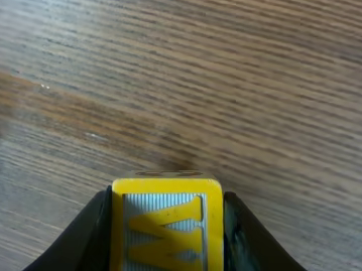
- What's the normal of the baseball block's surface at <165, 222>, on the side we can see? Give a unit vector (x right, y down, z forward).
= x=-0.01, y=0.07, z=-1.00
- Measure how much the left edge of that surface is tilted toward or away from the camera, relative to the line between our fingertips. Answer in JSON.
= {"direction": "away", "degrees": 3}
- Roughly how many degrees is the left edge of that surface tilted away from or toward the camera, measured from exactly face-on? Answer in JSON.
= {"direction": "away", "degrees": 3}
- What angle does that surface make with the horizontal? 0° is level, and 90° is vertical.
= 13 deg
